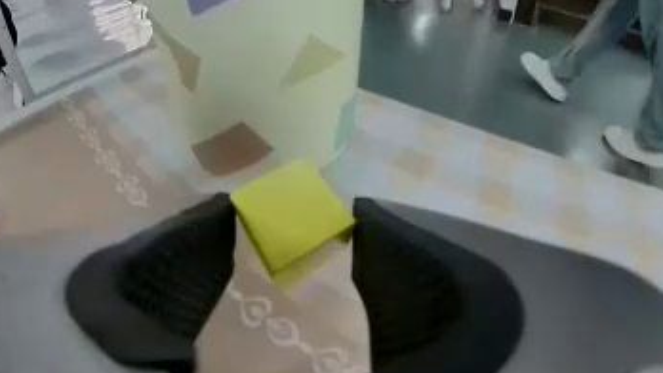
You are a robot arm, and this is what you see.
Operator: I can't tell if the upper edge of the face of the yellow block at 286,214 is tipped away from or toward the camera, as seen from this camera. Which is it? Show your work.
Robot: Normal (right, down, forward): x=0.09, y=-0.33, z=-0.94
Result: Away from the camera.
